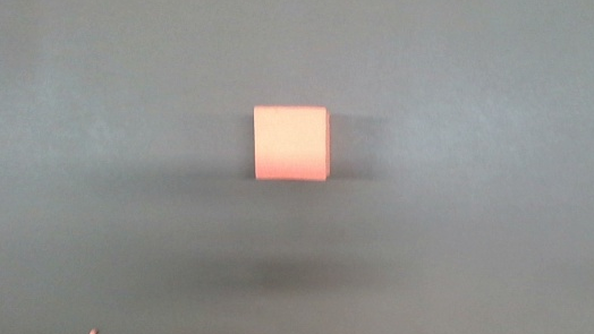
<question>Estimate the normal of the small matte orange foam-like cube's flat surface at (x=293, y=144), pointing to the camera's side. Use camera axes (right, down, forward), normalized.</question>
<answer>x=-0.17, y=0.04, z=-0.99</answer>
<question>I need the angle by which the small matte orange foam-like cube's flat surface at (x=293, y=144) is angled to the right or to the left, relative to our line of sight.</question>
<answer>Left by 10 deg</answer>
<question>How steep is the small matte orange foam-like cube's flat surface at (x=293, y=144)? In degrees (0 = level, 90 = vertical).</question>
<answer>1 deg</answer>
